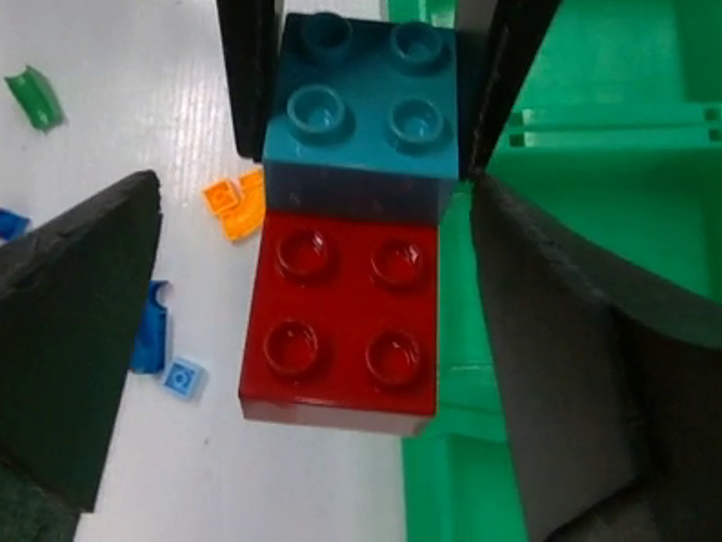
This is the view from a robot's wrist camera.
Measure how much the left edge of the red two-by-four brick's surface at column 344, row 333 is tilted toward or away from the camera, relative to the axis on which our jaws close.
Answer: 3 degrees toward the camera.
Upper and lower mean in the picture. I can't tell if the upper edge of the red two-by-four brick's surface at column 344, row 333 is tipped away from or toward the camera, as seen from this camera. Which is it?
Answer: Away from the camera.
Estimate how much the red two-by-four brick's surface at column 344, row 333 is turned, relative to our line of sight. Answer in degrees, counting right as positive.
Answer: 3
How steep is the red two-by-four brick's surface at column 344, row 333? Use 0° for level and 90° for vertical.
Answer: 18 degrees.
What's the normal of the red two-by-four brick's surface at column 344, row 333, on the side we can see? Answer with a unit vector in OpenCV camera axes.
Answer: (0.08, -0.29, -0.95)
